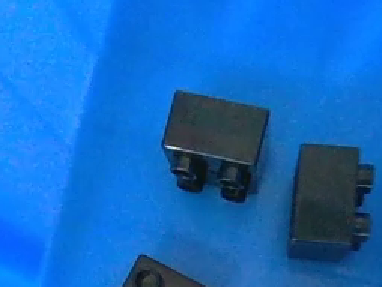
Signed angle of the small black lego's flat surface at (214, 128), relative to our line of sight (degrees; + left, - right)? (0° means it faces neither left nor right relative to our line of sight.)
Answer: 4
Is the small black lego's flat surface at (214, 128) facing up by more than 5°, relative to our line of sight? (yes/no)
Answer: yes
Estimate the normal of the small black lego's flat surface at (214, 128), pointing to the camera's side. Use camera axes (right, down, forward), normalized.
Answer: (-0.10, -0.38, -0.92)
